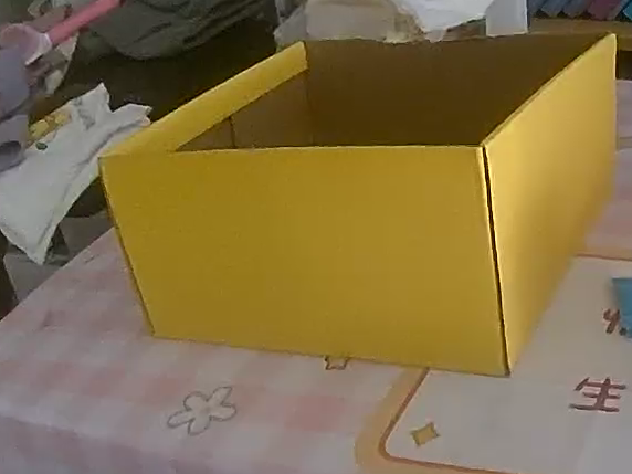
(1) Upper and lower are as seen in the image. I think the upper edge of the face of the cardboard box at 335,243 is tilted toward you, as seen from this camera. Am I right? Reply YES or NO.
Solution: YES
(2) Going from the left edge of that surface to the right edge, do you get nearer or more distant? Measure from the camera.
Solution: Nearer.
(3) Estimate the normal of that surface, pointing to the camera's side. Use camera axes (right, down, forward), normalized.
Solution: (-0.50, 0.47, -0.73)
